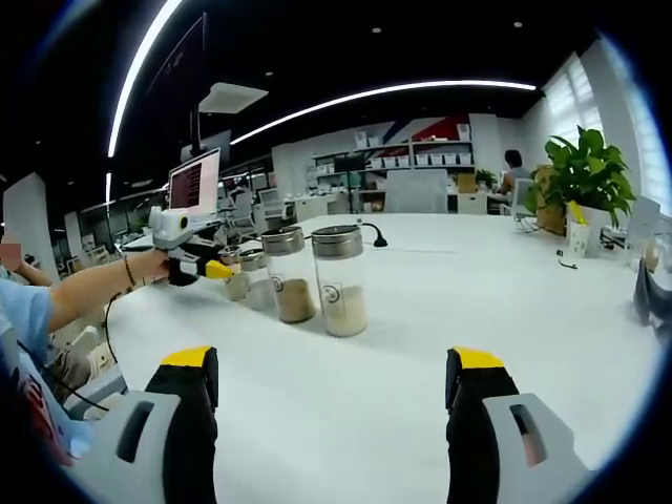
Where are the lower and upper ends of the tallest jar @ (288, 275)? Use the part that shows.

(298, 322) and (280, 228)

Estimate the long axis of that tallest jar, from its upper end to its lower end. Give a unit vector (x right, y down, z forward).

x=0.10, y=0.94, z=0.31

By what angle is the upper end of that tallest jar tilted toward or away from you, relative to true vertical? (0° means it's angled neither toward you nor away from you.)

1° toward me.

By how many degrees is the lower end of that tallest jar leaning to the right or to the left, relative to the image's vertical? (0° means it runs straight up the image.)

11° to the right.

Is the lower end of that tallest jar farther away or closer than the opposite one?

Farther away.

